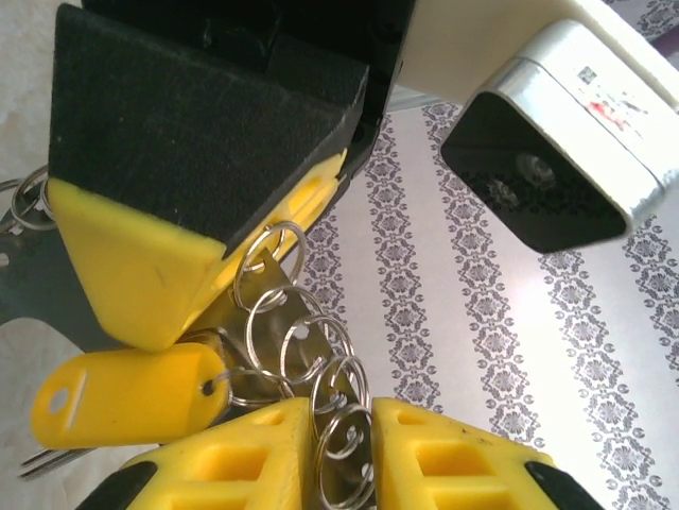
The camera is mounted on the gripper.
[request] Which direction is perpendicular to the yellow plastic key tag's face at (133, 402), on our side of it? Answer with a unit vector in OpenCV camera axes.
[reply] x=-0.12, y=-0.46, z=-0.88
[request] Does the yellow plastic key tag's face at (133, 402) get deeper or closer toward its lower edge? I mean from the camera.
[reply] Closer.
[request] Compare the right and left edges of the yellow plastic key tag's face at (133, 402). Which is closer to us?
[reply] The right edge.
